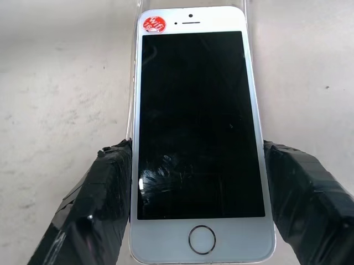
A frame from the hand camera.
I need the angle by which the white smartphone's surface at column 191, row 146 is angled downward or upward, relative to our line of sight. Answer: 14° upward
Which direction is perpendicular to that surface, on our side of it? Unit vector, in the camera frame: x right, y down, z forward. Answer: [-0.04, -0.30, -0.95]
